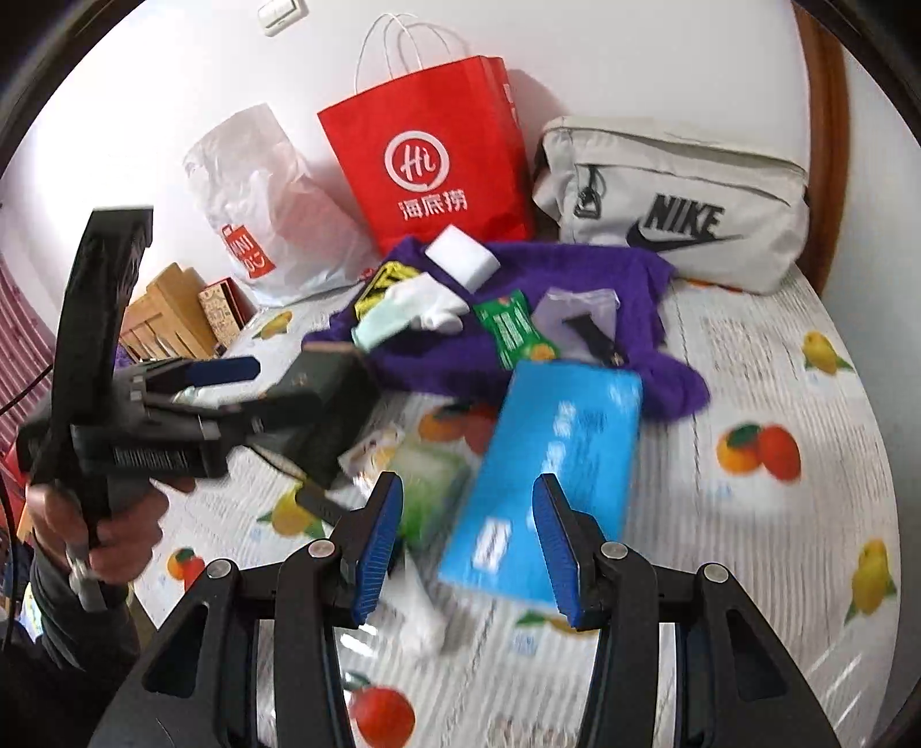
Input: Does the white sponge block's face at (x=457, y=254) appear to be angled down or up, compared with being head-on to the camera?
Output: Up
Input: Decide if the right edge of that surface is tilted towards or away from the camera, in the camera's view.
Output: Towards
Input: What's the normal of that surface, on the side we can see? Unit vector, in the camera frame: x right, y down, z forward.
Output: (-0.44, -0.13, -0.89)
